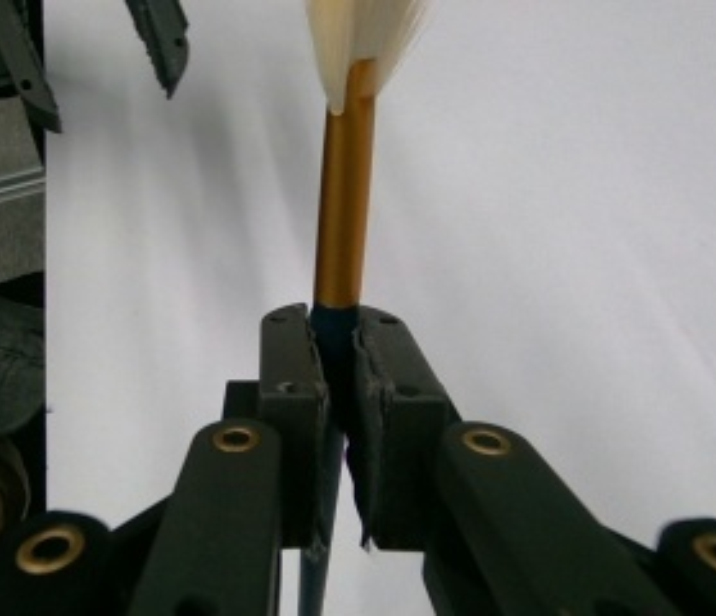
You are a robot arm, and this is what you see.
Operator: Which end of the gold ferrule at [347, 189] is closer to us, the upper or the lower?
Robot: upper
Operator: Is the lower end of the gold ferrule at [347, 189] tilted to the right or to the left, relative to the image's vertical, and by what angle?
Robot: 5° left
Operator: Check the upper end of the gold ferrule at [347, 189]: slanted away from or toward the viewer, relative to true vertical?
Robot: away
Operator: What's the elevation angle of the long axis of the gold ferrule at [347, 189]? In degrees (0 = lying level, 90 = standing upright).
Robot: 53°
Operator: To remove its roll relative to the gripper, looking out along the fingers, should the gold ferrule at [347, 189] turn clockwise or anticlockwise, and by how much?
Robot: turn it 2° anticlockwise
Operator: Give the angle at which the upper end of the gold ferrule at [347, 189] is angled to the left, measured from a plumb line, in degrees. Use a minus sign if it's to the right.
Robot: -9
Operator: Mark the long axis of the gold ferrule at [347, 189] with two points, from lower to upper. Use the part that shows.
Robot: [336, 307] and [359, 59]
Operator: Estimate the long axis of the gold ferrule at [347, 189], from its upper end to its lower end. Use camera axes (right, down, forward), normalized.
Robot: (-0.10, 0.92, 0.37)
